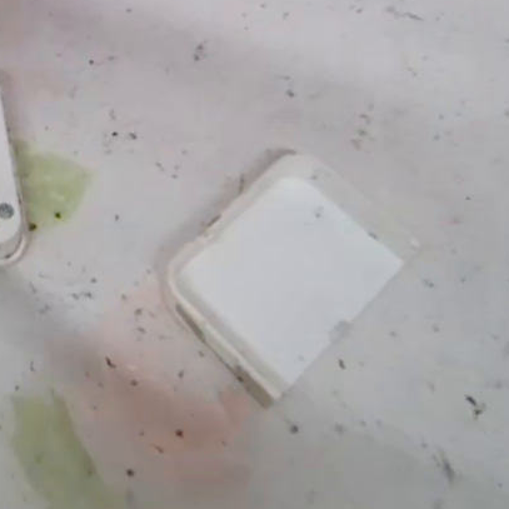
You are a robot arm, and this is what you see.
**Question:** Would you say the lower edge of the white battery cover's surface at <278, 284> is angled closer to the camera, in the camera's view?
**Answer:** yes

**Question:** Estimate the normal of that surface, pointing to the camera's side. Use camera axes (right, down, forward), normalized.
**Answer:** (0.33, -0.41, -0.85)

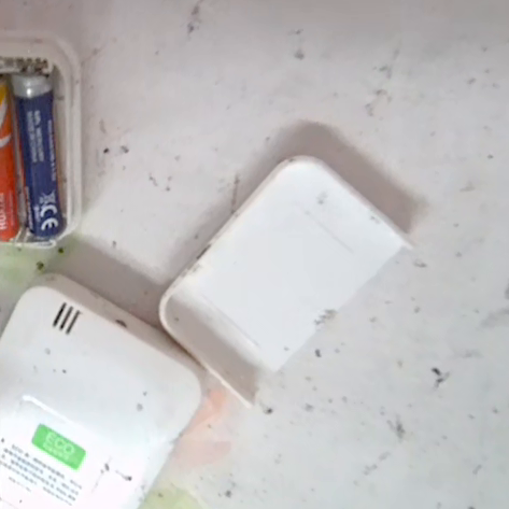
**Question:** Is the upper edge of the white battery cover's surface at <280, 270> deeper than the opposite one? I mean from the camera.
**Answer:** no

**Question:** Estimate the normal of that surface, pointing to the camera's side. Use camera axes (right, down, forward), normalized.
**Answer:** (0.08, 0.21, -0.97)

